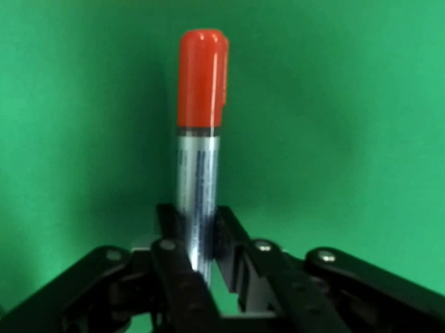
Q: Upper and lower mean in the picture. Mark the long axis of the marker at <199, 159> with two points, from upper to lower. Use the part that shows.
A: <204, 29> and <194, 283>
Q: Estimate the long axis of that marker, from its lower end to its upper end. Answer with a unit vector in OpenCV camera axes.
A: x=0.05, y=-0.98, z=-0.17
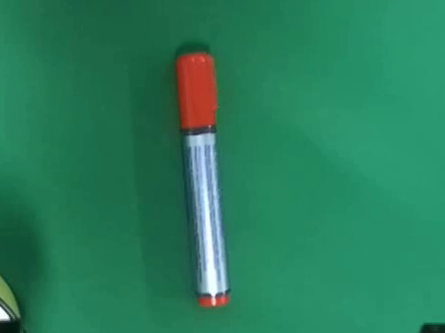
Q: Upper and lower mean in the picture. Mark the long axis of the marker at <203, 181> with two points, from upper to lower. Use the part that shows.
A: <192, 51> and <214, 307>
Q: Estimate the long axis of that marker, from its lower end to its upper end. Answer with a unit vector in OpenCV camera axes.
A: x=-0.09, y=-0.99, z=-0.10
